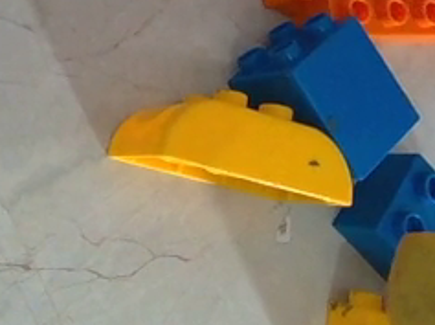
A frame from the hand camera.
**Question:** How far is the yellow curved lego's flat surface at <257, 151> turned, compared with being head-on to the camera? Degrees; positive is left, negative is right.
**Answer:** -37

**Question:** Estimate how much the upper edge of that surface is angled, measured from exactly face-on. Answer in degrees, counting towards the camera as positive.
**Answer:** -2

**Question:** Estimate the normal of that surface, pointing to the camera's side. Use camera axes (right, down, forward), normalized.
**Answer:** (0.56, -0.01, -0.83)

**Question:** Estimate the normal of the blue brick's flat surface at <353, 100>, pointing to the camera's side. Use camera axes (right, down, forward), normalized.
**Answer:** (0.55, -0.01, -0.84)

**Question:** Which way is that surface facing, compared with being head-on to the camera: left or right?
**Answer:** right

